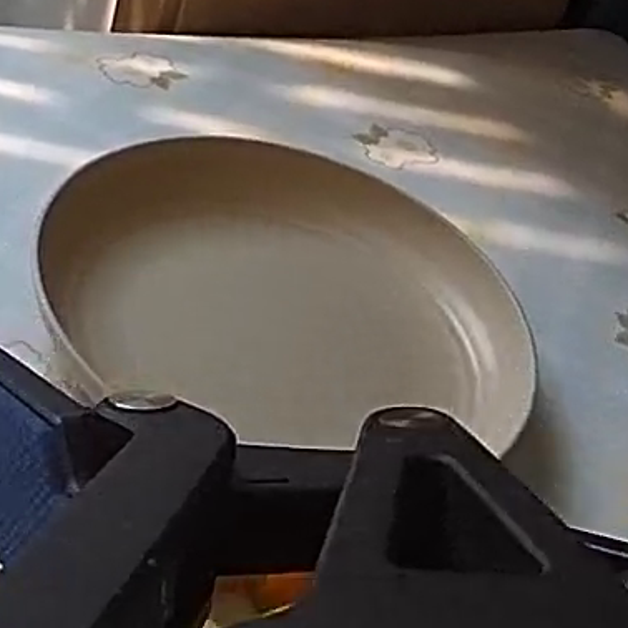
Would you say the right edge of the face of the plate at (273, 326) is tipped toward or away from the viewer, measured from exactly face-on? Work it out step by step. Normal (right, down, forward): [0.31, -0.75, -0.59]
Result: Away
